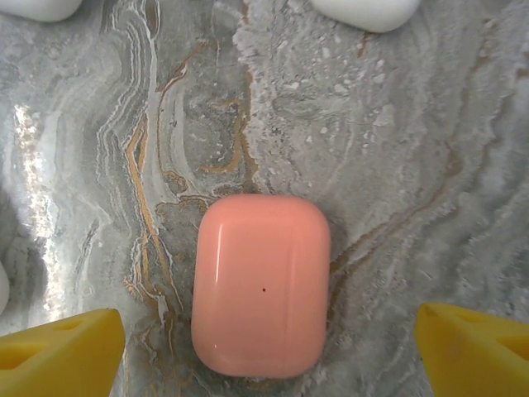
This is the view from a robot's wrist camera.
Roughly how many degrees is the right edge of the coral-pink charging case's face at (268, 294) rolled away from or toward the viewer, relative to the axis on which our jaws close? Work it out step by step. Normal (right, down, forward): [0.01, -0.04, -1.00]
Line between the fingertips: [1.00, -0.02, -0.01]
Result: 1 deg away
